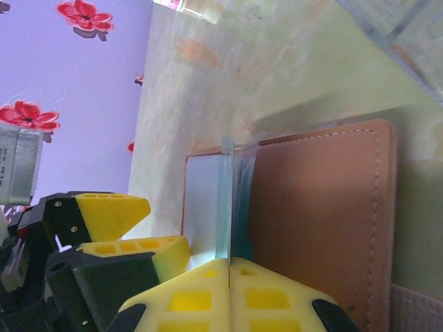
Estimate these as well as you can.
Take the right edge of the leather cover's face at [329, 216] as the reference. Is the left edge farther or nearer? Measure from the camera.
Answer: farther
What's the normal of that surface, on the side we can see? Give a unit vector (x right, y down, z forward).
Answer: [-0.88, -0.12, -0.47]
